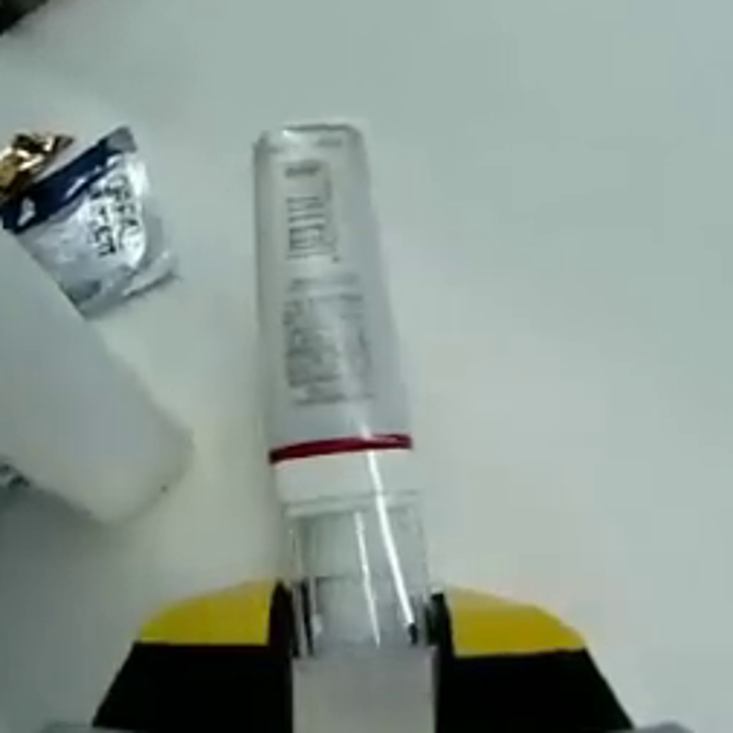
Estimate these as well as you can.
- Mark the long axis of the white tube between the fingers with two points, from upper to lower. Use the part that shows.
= (305, 124) and (375, 651)
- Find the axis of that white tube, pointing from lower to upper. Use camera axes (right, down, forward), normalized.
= (-0.14, -0.94, 0.32)
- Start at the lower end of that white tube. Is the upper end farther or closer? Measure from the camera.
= farther
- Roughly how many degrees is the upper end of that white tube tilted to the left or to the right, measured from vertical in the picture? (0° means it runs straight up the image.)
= left by 7°
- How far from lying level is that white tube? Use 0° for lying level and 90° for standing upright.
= 13°
